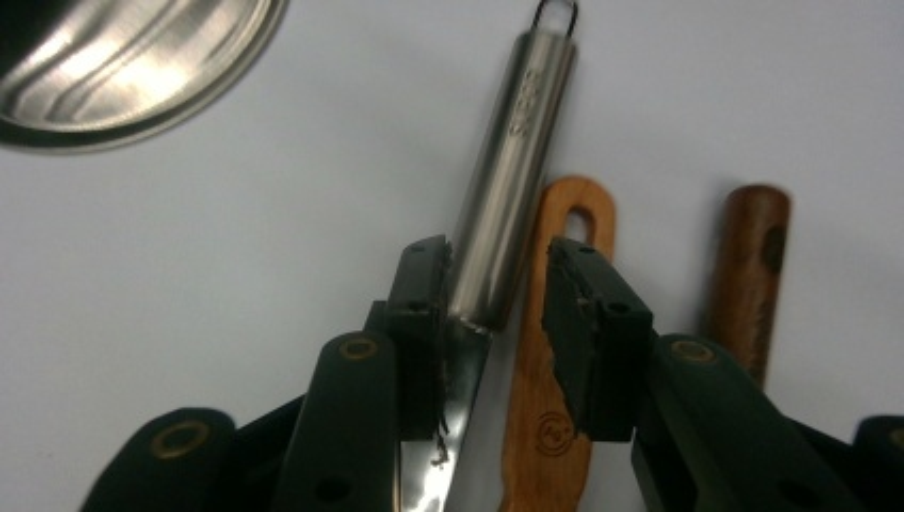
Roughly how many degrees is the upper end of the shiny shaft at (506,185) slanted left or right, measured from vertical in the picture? right by 15 degrees
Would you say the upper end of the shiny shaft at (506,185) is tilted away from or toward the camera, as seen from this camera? away
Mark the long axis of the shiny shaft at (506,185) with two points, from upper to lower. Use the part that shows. (548,31) and (468,323)
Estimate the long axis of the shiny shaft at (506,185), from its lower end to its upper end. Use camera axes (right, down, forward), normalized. [0.27, -0.94, 0.21]
